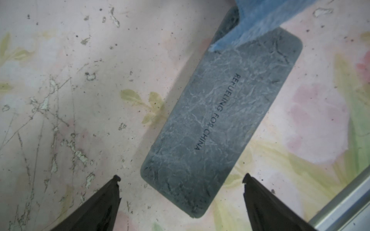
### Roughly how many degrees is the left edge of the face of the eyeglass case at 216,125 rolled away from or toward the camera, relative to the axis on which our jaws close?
7° away

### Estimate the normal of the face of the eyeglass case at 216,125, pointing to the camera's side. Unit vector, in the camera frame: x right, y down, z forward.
(-0.11, 0.02, -0.99)

